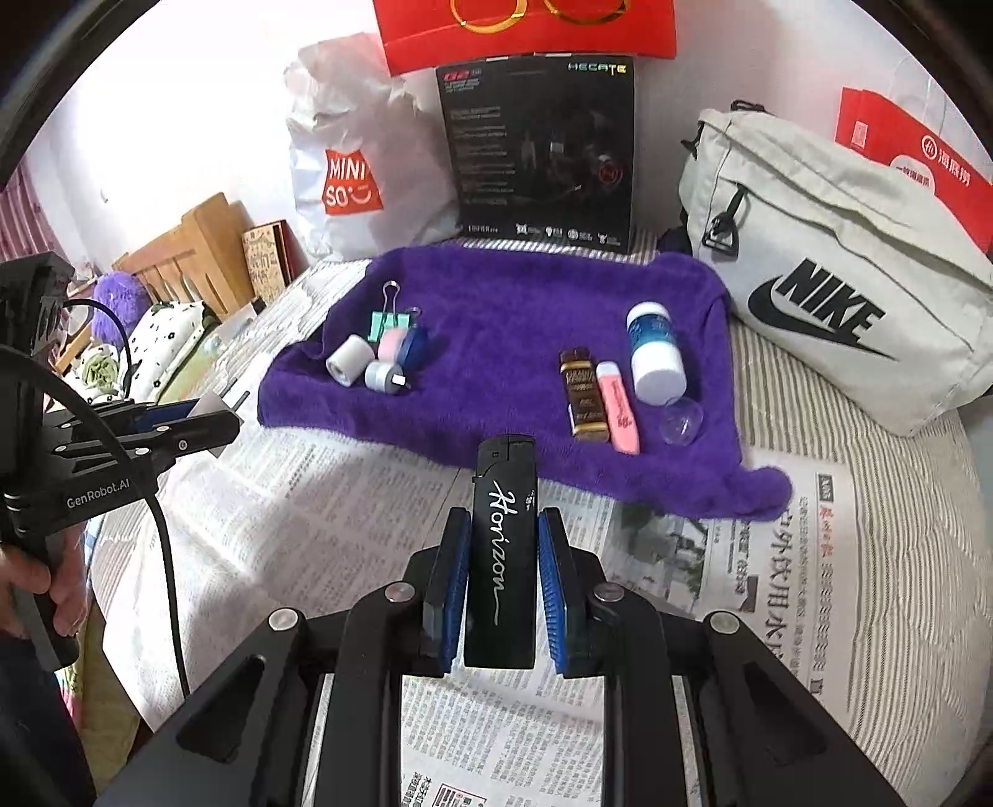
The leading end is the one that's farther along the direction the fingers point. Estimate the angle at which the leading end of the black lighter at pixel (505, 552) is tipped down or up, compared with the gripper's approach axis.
up by 47°

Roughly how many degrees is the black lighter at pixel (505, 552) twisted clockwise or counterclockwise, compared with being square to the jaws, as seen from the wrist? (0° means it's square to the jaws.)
clockwise by 3°

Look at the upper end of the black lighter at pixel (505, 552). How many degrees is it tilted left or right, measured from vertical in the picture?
right by 2°

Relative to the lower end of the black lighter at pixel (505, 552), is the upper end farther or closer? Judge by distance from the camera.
farther

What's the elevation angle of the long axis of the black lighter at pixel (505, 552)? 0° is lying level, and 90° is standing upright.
11°

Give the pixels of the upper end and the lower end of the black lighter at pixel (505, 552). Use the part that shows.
(509, 434) and (499, 669)

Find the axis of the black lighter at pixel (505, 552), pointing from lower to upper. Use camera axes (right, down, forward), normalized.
[0.05, -0.86, 0.51]

